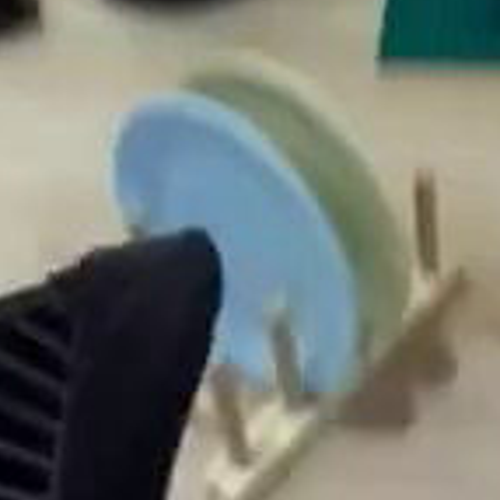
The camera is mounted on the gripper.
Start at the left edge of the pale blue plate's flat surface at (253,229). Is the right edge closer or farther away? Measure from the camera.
closer

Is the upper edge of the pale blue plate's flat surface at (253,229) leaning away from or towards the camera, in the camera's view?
towards

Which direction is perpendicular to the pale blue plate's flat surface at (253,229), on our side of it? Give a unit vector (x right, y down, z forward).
(-0.71, 0.49, -0.51)

